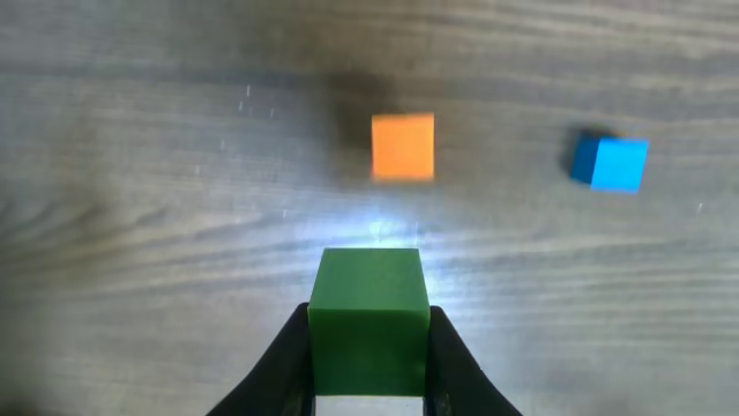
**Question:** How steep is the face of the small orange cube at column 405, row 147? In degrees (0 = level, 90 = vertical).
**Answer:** 4°.

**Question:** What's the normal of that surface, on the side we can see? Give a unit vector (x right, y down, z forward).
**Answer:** x=-0.13, y=0.23, z=-0.96

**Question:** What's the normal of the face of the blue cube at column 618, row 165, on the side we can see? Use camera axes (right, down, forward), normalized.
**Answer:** x=-0.10, y=0.19, z=-0.98

